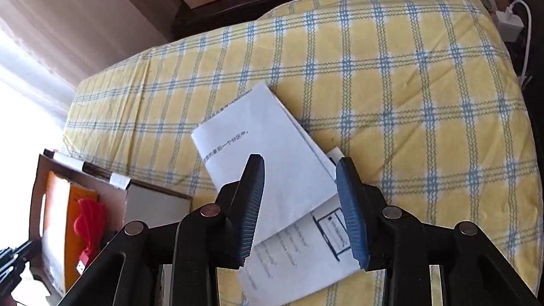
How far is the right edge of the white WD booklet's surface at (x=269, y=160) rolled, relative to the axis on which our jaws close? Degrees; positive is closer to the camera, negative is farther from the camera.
17
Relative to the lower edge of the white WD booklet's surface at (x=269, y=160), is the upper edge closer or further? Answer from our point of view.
further
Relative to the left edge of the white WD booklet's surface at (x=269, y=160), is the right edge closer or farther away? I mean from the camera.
closer
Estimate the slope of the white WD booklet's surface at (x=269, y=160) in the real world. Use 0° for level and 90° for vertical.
2 degrees
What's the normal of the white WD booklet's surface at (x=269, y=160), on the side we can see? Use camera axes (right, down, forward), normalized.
[-0.37, -0.28, -0.88]
